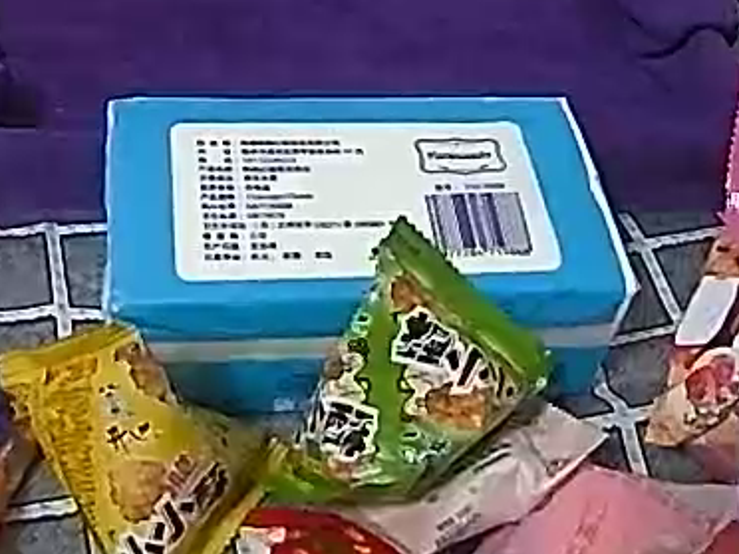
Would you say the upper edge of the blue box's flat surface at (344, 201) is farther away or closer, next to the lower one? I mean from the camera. Farther away.
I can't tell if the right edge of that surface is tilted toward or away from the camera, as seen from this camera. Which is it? Away from the camera.
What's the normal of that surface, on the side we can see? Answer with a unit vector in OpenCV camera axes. (0.14, -0.62, -0.77)
